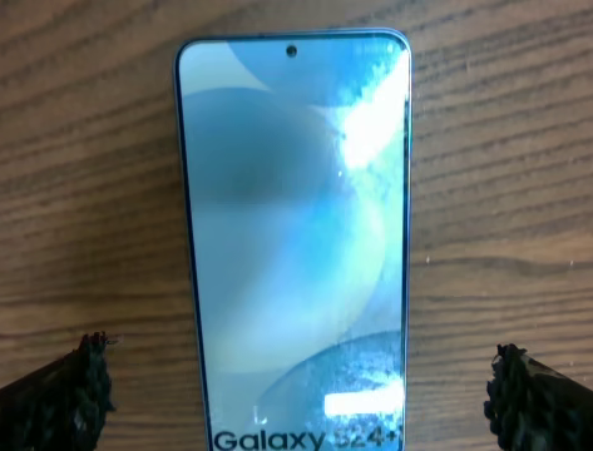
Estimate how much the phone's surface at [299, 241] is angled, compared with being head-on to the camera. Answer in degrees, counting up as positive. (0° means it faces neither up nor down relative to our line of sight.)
-13
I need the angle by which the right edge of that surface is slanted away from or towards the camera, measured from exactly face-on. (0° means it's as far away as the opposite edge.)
0 deg.
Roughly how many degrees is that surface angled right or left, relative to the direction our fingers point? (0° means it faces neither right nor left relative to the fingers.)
Right by 1 deg.
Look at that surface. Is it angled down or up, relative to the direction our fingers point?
Up.
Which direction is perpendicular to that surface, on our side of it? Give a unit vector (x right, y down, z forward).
(-0.01, 0.19, -0.98)
